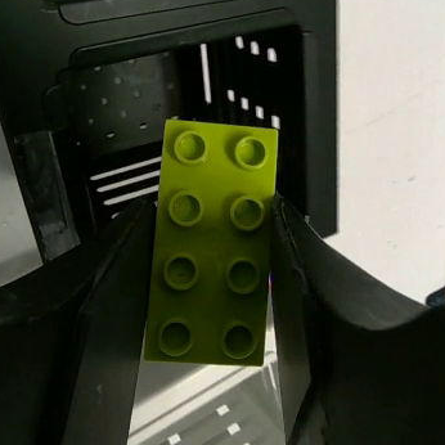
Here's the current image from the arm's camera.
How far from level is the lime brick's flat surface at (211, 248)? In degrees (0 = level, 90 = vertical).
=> 40°
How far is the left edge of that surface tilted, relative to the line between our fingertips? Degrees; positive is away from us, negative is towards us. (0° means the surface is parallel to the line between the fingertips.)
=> -3
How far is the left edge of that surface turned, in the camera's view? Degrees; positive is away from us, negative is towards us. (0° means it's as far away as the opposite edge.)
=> 0
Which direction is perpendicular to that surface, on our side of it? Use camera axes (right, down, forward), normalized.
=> (0.03, -0.04, -1.00)
